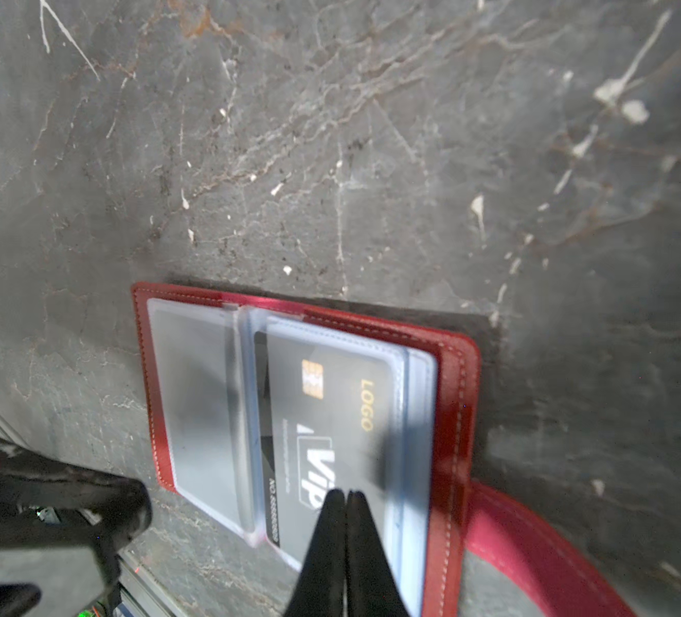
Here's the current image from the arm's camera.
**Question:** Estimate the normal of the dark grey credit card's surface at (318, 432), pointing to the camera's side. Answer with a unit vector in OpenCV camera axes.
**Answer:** x=-0.57, y=0.20, z=-0.80

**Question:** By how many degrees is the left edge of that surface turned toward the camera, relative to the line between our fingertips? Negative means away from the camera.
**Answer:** -34

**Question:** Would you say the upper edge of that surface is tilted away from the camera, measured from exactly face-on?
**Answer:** No.

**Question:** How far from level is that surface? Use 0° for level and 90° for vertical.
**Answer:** 1 deg.

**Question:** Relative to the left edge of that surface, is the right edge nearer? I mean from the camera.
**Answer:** Yes.

